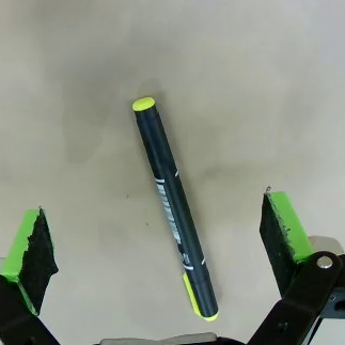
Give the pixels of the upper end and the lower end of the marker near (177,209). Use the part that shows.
(142,97) and (210,321)
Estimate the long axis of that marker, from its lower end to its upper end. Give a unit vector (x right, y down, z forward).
(-0.25, -0.84, -0.48)
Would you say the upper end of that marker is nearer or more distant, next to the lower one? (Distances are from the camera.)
nearer
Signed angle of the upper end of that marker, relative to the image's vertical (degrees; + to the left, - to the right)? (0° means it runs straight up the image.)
17
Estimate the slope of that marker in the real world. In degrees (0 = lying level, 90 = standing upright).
0 deg
